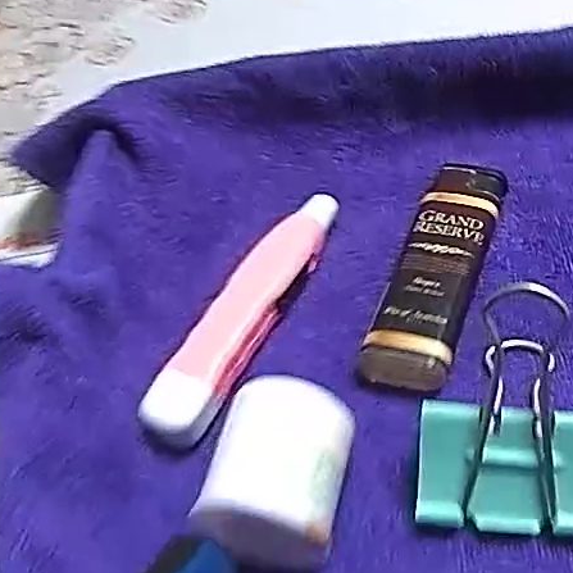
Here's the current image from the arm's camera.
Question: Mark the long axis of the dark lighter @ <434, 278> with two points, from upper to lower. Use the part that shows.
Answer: <473, 162> and <395, 395>

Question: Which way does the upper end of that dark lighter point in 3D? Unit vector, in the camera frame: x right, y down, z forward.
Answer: (0.35, -0.73, 0.59)

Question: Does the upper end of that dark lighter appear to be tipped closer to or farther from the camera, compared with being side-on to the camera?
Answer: farther

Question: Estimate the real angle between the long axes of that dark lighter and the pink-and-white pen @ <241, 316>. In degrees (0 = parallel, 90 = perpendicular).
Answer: 8 deg

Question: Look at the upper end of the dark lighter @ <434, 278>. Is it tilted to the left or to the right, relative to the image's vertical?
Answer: right

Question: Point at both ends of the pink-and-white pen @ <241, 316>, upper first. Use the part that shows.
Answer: <329, 195> and <158, 440>

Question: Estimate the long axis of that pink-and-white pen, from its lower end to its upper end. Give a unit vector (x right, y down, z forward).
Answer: (0.48, -0.68, 0.55)

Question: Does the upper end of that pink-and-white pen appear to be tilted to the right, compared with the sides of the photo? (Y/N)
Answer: Y

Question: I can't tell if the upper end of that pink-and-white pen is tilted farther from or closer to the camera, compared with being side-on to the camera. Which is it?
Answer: farther

